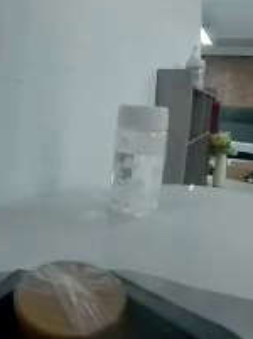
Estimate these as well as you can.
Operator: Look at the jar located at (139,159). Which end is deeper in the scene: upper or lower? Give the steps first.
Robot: Ends: upper (146,105); lower (131,213)
Axis, lower to upper (right, down, forward): x=0.13, y=-0.95, z=-0.29
Result: The lower end
